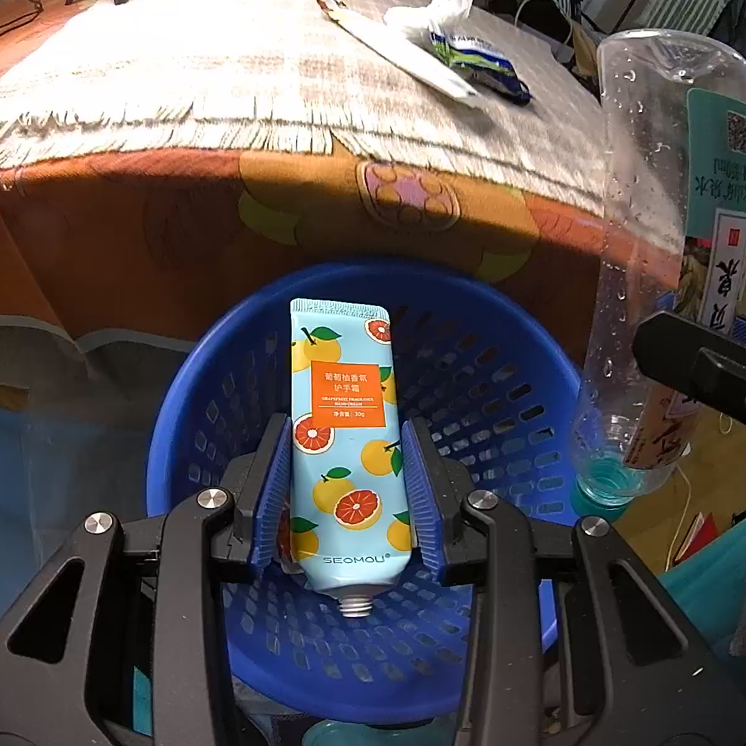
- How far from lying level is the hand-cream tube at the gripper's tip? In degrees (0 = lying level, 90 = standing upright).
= 10 deg
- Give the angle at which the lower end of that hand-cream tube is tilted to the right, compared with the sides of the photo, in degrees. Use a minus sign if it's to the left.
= 3
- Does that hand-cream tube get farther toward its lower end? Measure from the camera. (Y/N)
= N
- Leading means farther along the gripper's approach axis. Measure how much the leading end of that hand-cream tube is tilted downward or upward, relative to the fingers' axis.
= Upward by 41 deg
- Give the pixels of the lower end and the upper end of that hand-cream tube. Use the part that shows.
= (356, 616) and (340, 296)
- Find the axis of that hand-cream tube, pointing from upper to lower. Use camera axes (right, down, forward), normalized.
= x=0.08, y=0.89, z=-0.45
